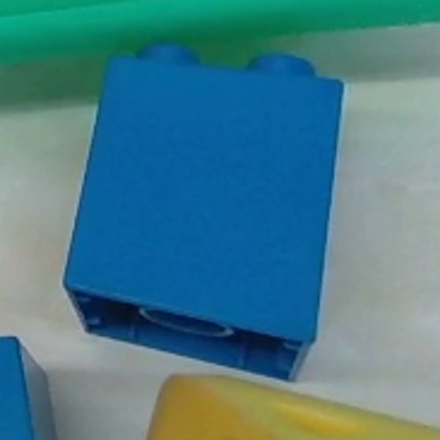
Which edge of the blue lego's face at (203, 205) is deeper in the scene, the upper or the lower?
upper
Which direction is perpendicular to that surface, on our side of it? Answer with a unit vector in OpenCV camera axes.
x=0.03, y=-0.28, z=-0.96
